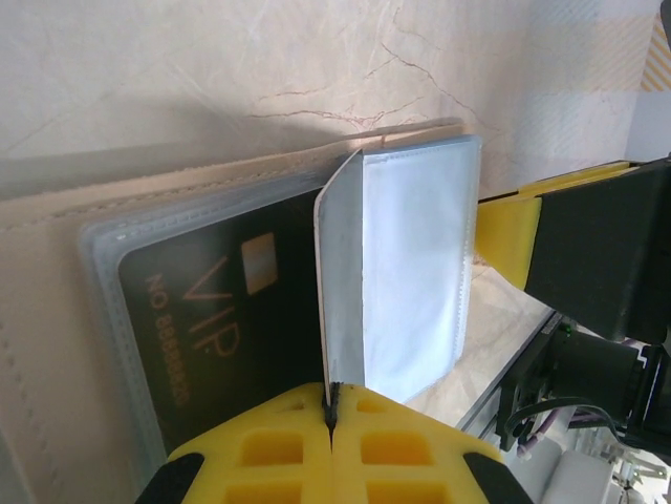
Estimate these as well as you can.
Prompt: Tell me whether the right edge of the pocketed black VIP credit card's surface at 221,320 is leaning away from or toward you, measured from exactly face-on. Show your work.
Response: Normal (right, down, forward): [0.74, 0.21, -0.64]
Result: away

